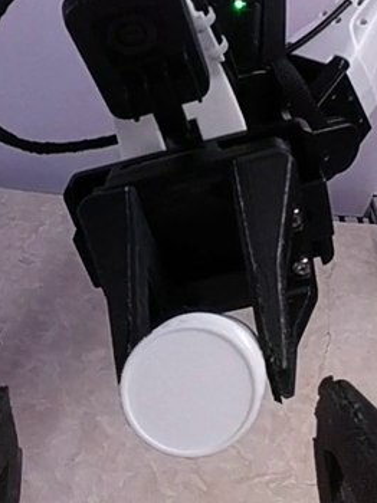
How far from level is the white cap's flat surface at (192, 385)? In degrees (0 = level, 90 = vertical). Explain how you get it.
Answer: Normal (right, down, forward): [-0.13, -0.06, -0.99]
Up: [0.02, -0.82, -0.57]
Result: 52°.
